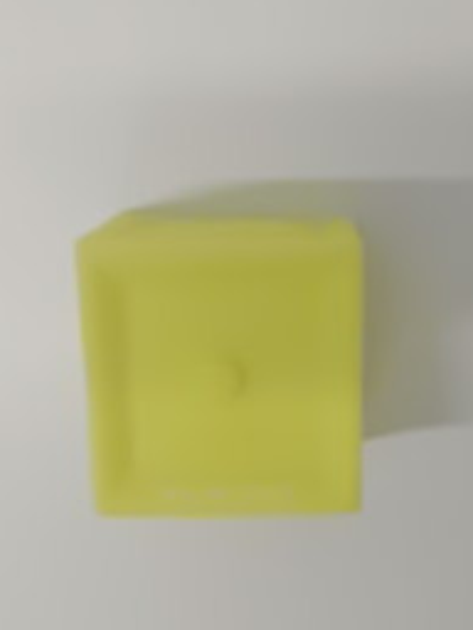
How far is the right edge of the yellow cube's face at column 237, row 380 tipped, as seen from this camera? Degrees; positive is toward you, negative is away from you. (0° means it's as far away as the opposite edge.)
2

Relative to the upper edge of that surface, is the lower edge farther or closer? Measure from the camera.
farther

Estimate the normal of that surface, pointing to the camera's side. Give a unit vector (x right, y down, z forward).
x=-0.04, y=0.15, z=-0.99

